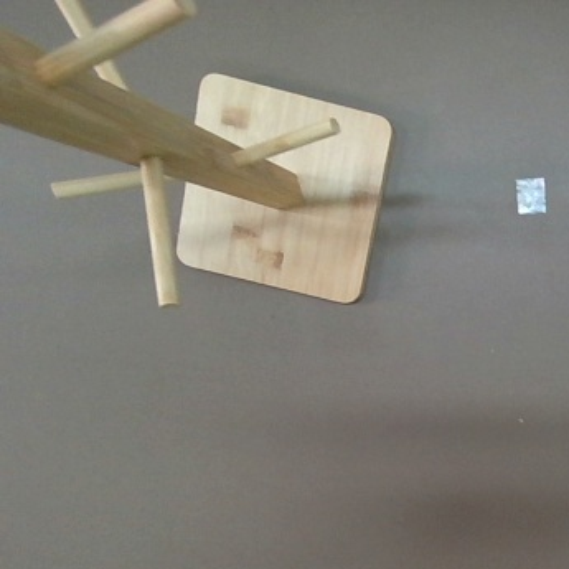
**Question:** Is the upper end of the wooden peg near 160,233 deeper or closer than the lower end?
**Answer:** deeper

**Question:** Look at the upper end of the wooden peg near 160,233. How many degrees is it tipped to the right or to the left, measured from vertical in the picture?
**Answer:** to the left by 8 deg

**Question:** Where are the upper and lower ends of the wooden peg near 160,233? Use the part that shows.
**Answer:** 150,157 and 170,305

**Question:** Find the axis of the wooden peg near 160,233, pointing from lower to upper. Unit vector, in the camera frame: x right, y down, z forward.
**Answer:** x=-0.11, y=-0.95, z=0.30

